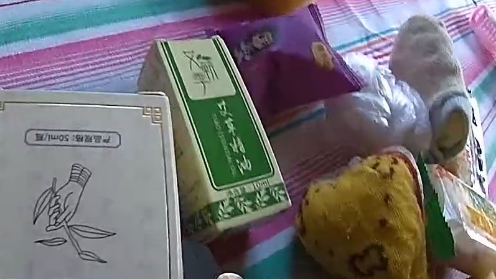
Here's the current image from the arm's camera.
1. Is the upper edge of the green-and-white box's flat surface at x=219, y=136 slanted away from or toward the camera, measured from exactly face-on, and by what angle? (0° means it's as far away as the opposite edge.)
Away from the camera by 27°
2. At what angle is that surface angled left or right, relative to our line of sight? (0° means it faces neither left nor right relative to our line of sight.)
Right by 27°
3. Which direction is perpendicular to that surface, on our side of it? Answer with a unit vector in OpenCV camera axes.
x=0.47, y=-0.41, z=-0.78
